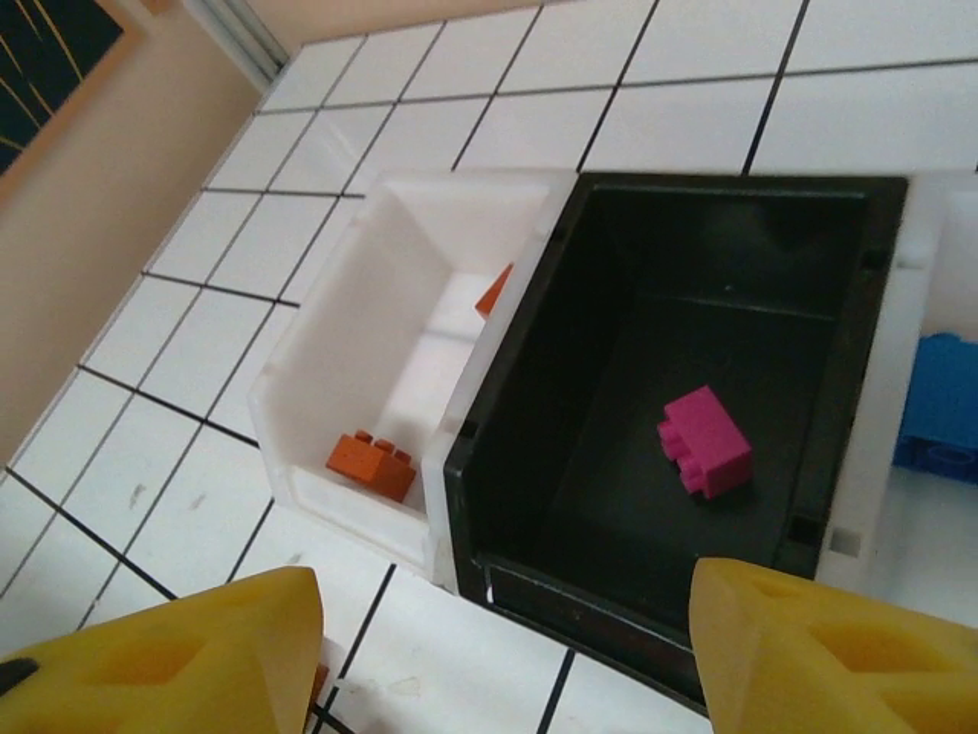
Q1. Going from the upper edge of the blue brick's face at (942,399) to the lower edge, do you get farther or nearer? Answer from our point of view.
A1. Nearer.

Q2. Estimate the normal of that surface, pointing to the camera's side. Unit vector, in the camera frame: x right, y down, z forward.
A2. x=-0.40, y=-0.46, z=-0.79

